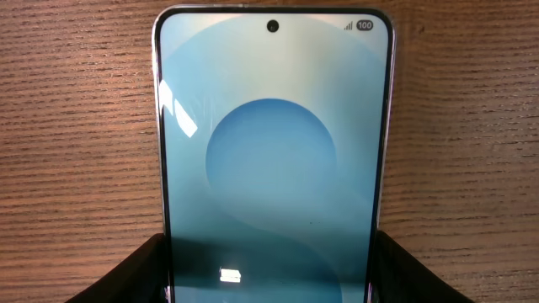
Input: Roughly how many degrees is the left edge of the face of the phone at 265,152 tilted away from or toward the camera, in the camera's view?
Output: 2 degrees away
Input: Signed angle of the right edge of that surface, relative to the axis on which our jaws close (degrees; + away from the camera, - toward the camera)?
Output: -1
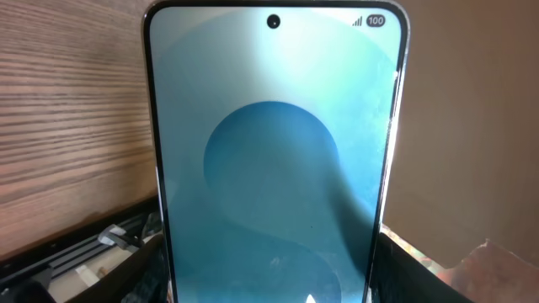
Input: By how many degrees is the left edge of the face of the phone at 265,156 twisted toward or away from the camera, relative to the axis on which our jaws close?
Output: 0 degrees
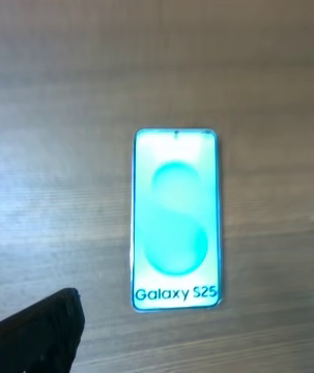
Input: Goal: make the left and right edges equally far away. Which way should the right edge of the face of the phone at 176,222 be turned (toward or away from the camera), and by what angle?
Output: turn it 4 degrees away from the camera
